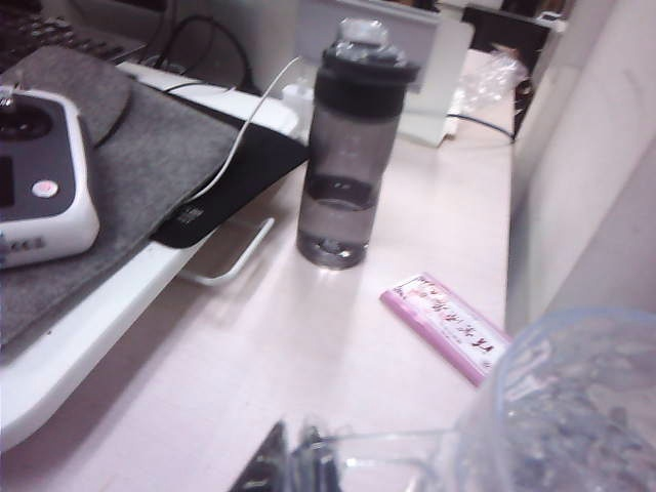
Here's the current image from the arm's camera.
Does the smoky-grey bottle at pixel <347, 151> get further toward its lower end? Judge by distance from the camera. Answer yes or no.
Yes.
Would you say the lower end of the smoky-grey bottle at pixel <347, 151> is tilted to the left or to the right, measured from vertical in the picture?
To the left.
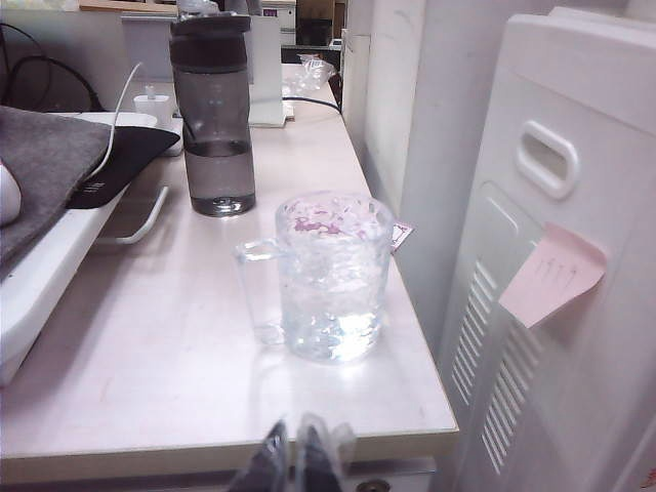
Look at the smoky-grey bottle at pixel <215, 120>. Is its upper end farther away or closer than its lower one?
Closer.
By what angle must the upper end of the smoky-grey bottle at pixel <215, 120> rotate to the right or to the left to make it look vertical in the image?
Turn it 8° to the right.
